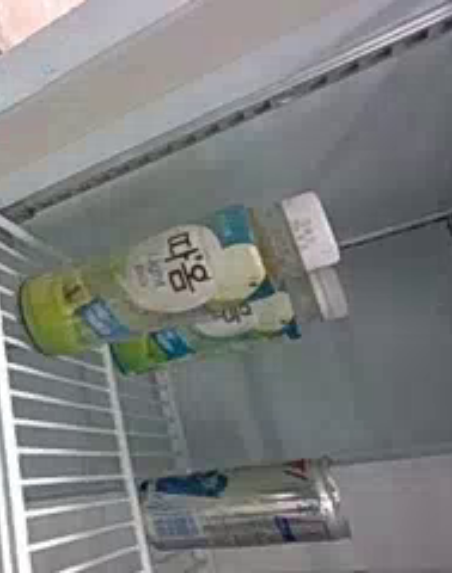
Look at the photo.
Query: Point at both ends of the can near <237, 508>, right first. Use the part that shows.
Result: <341, 497> and <144, 517>
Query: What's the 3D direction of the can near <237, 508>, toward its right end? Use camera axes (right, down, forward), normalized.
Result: (0.95, -0.30, -0.09)
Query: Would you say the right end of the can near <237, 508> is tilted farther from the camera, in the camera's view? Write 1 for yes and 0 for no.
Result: 0
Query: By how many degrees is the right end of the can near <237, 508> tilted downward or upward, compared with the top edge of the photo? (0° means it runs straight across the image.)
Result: up by 6°
